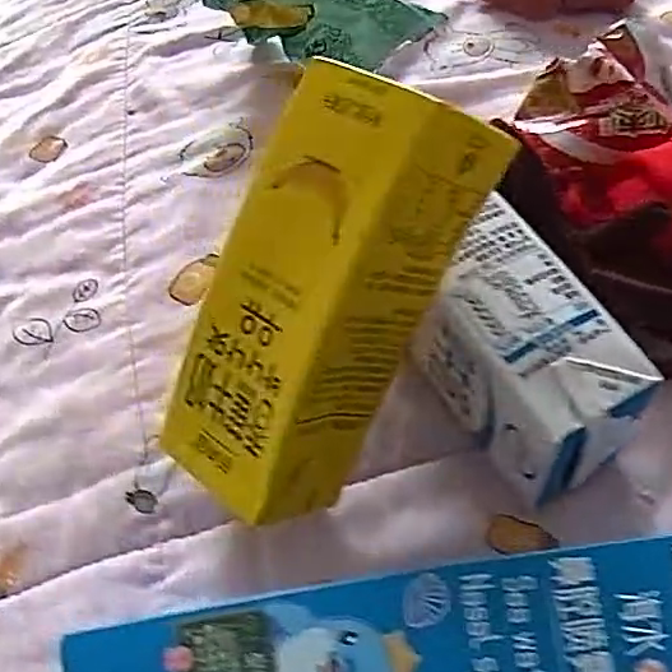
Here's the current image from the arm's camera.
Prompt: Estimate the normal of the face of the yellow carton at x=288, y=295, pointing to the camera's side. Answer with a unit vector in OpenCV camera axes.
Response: [-0.64, -0.02, -0.76]

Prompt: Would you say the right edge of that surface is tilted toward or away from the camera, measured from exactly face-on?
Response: toward

